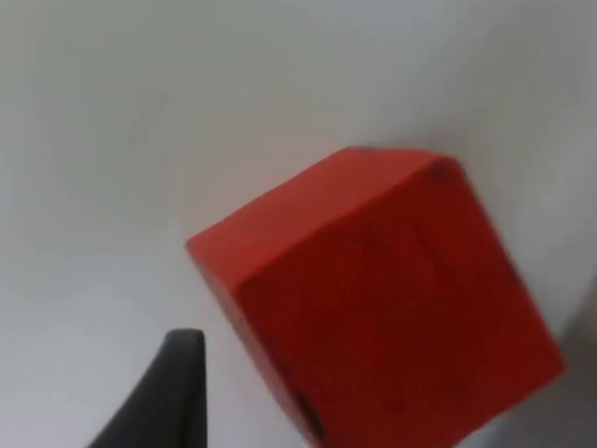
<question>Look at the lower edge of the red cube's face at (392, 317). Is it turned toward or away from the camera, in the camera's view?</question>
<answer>Away from the camera.</answer>
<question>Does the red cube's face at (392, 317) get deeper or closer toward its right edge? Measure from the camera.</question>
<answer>Deeper.</answer>
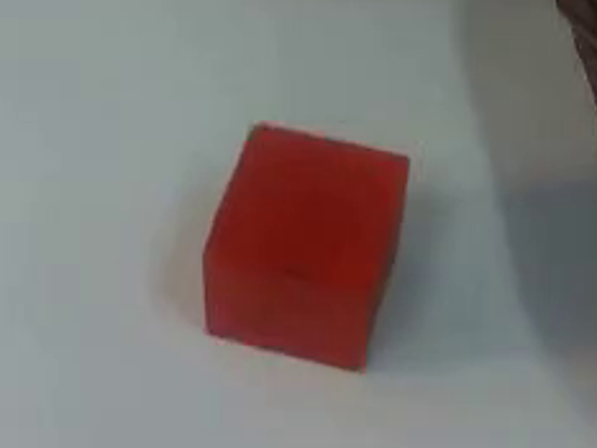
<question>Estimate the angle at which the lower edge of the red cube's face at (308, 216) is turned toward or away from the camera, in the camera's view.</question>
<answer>33 degrees toward the camera.</answer>
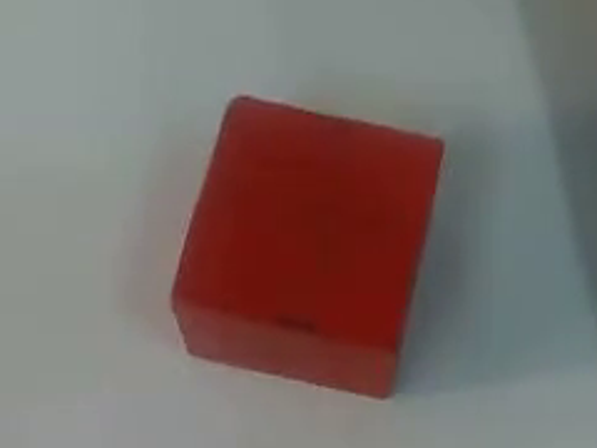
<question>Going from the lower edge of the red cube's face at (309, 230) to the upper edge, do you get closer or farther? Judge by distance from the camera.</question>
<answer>Farther.</answer>
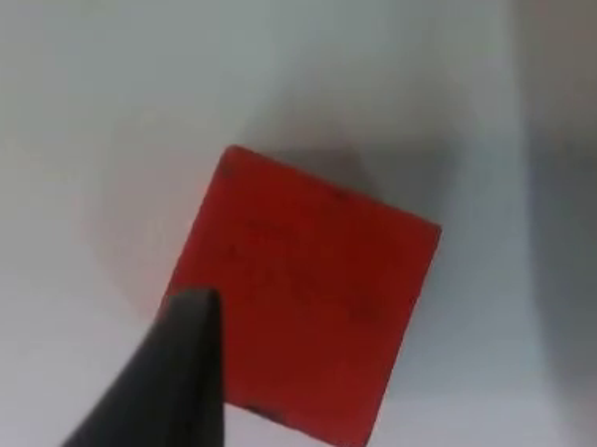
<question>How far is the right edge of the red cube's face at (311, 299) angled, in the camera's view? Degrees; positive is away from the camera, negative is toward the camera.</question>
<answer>4</answer>
